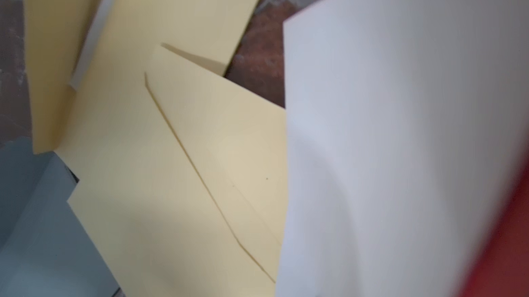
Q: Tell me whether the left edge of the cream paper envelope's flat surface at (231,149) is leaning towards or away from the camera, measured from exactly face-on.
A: away from the camera
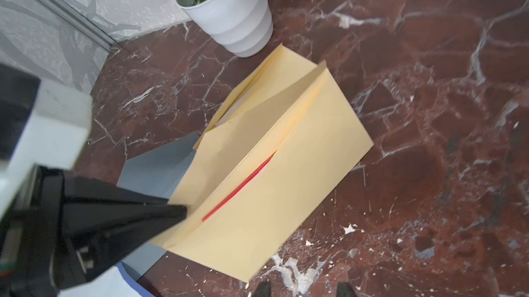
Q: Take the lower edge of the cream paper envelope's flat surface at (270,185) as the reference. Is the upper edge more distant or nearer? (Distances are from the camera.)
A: nearer
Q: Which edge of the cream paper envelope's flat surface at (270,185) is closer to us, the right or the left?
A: the left edge
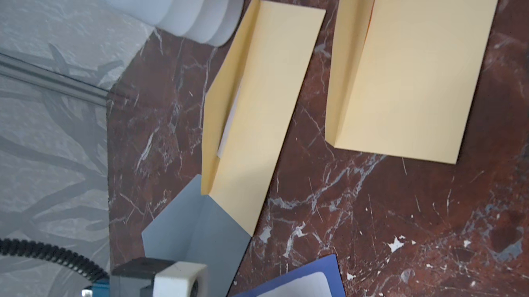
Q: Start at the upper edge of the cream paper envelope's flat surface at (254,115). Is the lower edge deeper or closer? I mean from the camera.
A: closer
